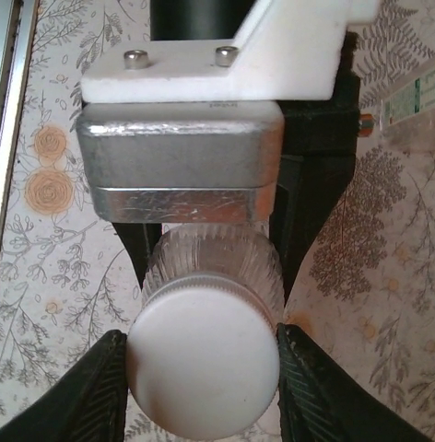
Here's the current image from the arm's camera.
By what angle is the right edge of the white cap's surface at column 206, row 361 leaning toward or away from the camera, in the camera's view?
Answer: Toward by 2 deg.
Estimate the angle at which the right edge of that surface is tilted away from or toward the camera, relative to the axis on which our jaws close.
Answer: Toward by 3 deg.
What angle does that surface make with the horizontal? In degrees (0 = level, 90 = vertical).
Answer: 14 deg.
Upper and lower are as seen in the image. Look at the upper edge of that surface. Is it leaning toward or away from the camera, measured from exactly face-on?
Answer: Toward.
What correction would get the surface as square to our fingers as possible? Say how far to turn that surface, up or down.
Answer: Turn it down by 19 deg.
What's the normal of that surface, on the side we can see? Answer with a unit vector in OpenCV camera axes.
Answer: (0.01, 0.13, -0.99)
